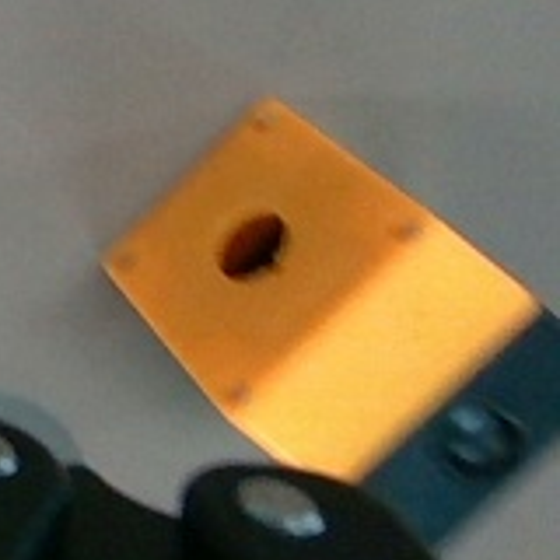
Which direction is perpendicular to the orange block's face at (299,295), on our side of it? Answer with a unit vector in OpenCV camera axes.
x=-0.58, y=-0.48, z=-0.65
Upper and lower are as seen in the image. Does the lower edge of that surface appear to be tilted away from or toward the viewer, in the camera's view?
toward
